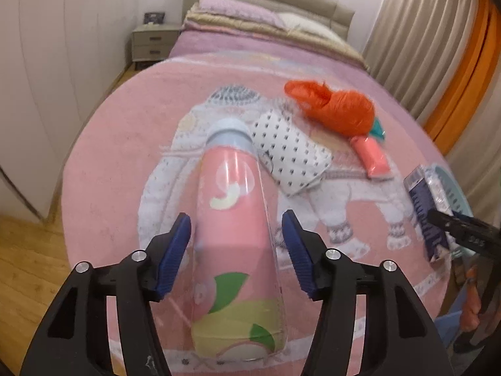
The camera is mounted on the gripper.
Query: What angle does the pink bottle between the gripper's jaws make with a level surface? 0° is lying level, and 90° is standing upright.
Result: 6°
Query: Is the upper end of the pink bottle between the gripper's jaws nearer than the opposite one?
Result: No
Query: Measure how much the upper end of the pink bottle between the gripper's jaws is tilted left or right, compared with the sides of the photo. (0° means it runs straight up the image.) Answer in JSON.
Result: {"direction": "left", "degrees": 1}
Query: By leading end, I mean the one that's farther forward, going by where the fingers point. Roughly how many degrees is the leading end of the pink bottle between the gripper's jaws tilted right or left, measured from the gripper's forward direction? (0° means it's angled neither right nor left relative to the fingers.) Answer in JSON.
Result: {"direction": "left", "degrees": 1}
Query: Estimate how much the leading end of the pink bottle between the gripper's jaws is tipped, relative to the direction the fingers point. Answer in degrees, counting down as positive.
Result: -30
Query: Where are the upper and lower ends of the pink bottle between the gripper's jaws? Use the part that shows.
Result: x=232, y=128 and x=236, y=362
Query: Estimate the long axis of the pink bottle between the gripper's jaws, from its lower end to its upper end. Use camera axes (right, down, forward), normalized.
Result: x=-0.06, y=-0.78, z=0.62
